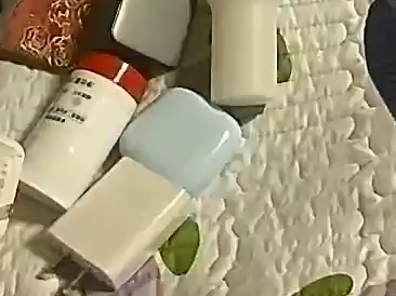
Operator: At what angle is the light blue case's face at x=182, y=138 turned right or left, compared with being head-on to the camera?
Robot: 3 degrees right.
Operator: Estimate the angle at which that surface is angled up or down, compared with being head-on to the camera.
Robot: 18 degrees up.
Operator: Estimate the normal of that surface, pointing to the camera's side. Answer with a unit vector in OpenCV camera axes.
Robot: (0.07, -0.30, -0.95)
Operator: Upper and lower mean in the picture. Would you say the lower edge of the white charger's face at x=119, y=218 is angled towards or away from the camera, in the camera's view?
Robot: Towards.
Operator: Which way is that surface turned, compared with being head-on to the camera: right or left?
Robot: Left.
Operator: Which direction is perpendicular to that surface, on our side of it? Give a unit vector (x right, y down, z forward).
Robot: (-0.10, -0.55, -0.83)
